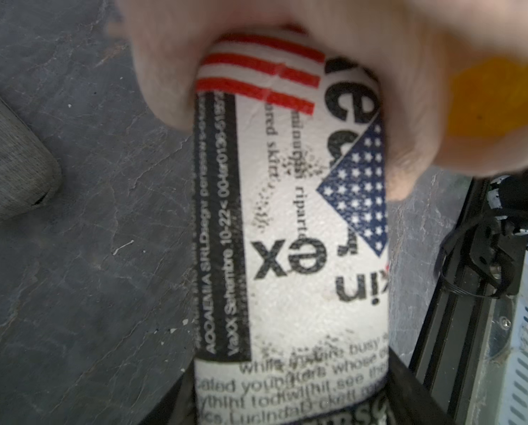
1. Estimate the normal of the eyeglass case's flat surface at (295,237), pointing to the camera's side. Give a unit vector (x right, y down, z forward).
x=0.04, y=-0.02, z=-1.00
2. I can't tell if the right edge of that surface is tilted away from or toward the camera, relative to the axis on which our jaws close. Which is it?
Away
